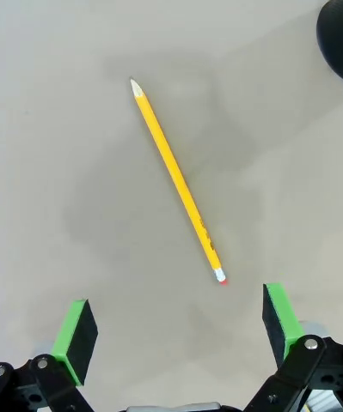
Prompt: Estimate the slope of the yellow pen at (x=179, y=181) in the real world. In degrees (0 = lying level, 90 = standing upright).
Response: 0 degrees

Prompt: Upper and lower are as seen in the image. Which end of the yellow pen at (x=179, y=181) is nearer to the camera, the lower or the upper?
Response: upper

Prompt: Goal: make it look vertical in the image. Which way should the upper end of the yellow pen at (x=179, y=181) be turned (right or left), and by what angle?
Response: turn it 24 degrees right

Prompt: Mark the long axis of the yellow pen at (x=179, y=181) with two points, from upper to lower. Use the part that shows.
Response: (x=131, y=79) and (x=225, y=284)

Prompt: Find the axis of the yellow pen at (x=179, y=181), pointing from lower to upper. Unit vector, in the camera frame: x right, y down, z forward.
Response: [-0.41, -0.87, -0.26]

